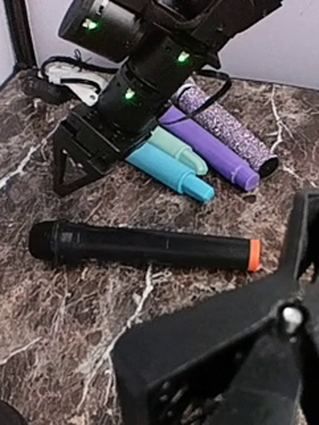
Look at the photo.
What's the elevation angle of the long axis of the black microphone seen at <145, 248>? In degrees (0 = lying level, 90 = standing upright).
4°
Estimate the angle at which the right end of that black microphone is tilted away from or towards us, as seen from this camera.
7° towards us
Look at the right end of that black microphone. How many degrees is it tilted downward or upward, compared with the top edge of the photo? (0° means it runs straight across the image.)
5° downward
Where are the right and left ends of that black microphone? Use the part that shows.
<260, 258> and <29, 240>
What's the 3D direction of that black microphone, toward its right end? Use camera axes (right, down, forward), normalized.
[0.99, 0.09, -0.09]
